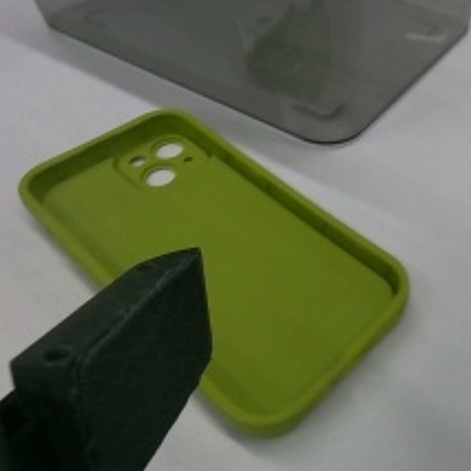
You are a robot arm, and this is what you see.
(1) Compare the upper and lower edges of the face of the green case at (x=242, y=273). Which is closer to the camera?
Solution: the lower edge
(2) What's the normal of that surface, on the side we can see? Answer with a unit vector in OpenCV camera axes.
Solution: (-0.18, -0.64, -0.75)
